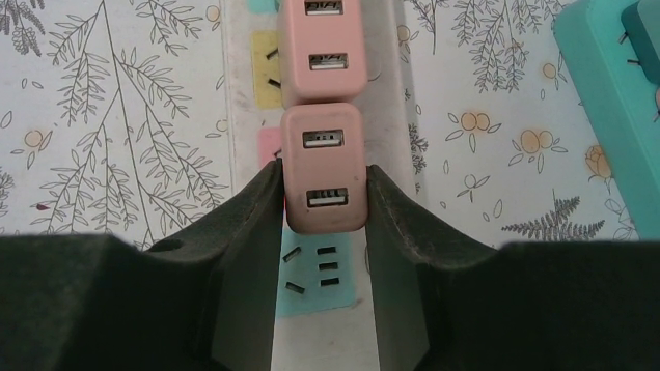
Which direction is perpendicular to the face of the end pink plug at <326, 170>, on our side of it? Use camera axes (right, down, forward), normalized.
x=0.13, y=0.06, z=-0.99
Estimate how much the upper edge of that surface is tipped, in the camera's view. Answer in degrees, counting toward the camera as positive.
1
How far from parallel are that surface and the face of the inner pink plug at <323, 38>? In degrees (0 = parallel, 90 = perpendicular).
1 degree.
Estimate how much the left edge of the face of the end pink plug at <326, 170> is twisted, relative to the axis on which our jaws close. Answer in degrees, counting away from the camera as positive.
-8
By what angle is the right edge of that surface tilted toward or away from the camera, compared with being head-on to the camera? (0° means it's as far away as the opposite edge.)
Away by 7 degrees.
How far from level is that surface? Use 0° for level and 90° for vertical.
2 degrees.
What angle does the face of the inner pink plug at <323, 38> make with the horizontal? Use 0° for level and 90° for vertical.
2 degrees.
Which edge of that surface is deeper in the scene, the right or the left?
Right.
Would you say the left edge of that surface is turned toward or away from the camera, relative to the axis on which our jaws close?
Toward.
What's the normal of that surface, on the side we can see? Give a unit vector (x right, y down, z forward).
x=0.15, y=0.06, z=-0.99
